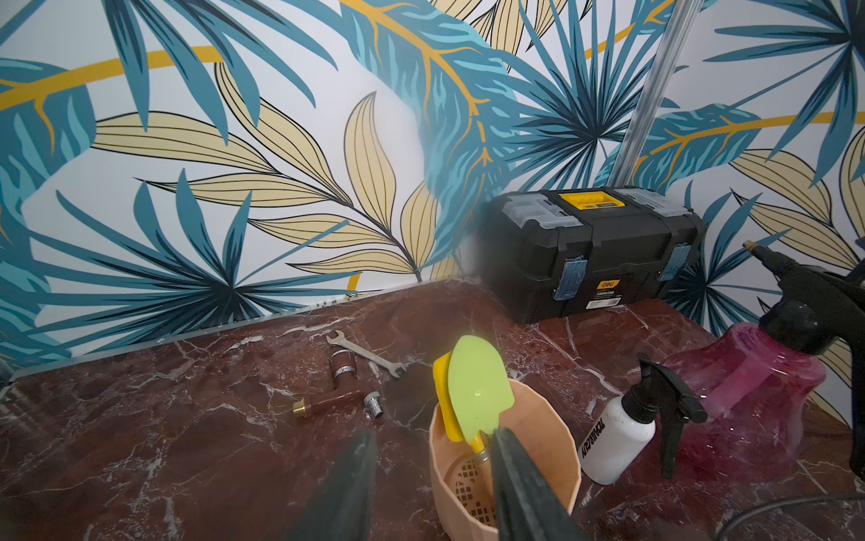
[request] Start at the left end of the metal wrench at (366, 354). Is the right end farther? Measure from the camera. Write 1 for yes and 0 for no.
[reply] 0
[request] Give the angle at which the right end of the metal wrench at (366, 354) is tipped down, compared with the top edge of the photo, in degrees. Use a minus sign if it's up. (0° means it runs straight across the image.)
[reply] 27
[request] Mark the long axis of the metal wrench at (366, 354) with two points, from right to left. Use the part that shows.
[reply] (404, 373) and (328, 334)
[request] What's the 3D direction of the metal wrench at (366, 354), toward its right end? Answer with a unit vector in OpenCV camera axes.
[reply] x=0.89, y=0.32, z=-0.31
